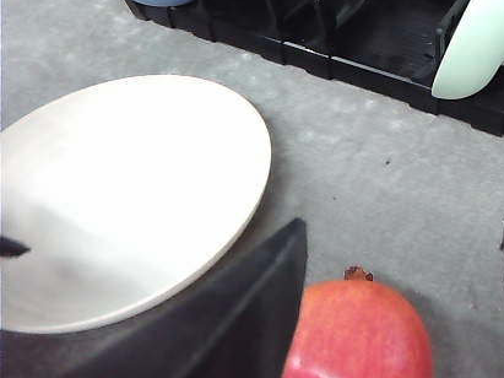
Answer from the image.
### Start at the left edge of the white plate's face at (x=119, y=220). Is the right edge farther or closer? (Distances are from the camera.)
Closer.

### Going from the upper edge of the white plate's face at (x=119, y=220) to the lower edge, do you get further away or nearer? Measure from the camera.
Nearer.

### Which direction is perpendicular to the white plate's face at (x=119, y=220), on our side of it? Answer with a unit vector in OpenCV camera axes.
x=-0.32, y=-0.54, z=-0.78

